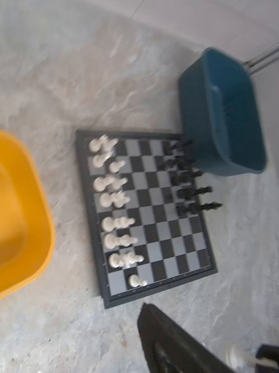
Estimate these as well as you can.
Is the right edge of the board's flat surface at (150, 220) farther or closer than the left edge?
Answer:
farther
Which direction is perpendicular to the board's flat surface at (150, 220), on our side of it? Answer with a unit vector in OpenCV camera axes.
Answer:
[0.71, -0.22, -0.67]
